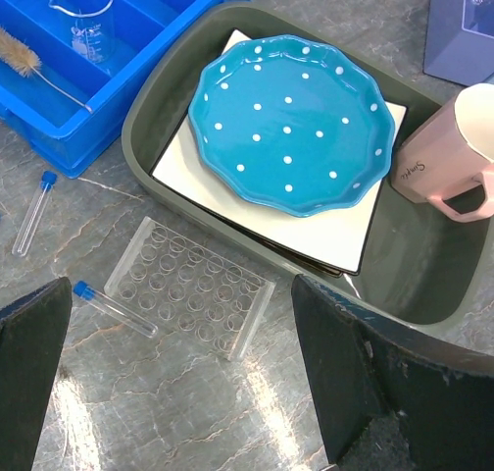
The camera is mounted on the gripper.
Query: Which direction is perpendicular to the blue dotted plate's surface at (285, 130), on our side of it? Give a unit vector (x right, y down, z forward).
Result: x=0.21, y=-0.30, z=-0.93
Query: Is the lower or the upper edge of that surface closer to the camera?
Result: The lower edge
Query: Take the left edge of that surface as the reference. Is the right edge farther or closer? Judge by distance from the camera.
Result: Farther
